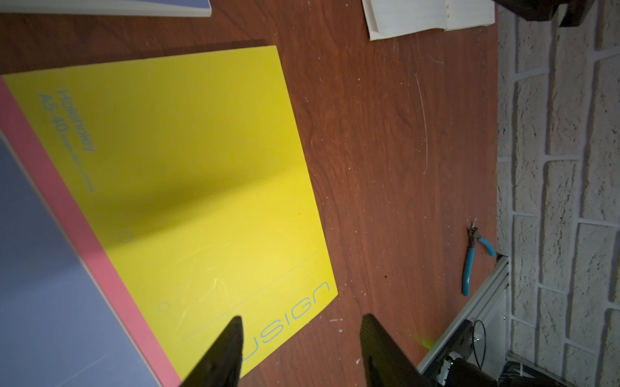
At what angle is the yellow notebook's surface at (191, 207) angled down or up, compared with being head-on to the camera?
down by 9 deg
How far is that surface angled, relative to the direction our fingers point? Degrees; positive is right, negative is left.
34
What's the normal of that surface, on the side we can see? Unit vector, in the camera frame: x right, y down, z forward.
[0.55, 0.10, -0.83]
